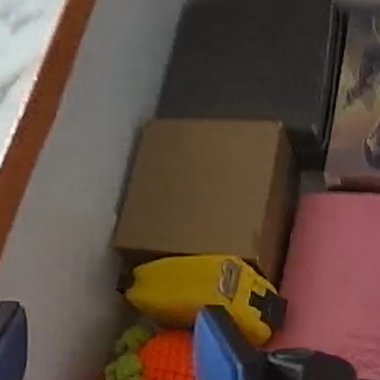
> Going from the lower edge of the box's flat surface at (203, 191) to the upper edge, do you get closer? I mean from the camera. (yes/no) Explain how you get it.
Normal (right, down, forward): (-0.30, -0.45, -0.84)
Result: No
